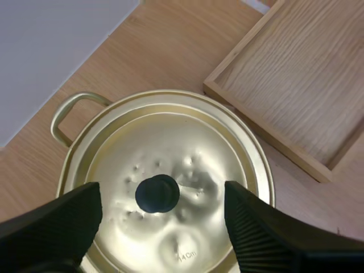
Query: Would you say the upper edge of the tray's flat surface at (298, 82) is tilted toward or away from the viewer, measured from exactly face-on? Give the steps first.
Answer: Normal (right, down, forward): x=-0.13, y=-0.18, z=-0.97
Result: Away from the viewer
